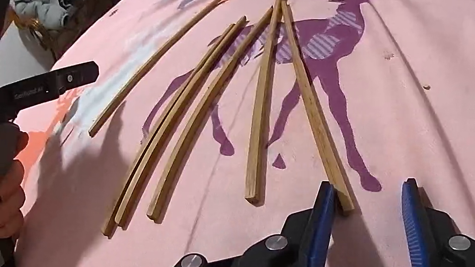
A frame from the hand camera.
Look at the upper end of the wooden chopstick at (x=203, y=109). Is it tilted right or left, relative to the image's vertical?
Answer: right
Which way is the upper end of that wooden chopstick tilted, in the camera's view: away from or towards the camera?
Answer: away
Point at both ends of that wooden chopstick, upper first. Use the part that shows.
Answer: (x=273, y=8) and (x=150, y=218)
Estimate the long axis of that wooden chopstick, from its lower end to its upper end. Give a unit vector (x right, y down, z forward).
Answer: [0.41, -0.81, 0.42]
